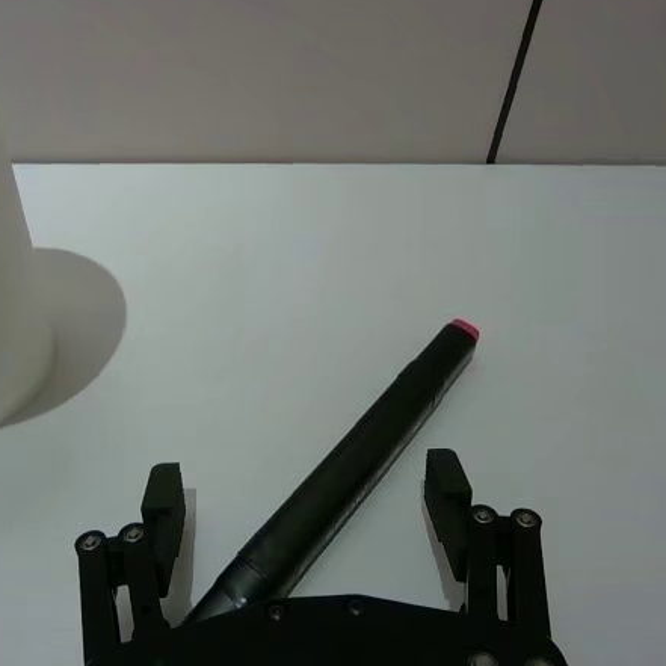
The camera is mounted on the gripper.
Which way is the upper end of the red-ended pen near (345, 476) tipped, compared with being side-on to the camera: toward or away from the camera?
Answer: away from the camera
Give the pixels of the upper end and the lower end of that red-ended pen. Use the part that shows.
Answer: (474, 326) and (204, 640)
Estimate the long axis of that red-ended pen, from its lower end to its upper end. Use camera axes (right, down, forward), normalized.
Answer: (0.60, -0.56, 0.57)
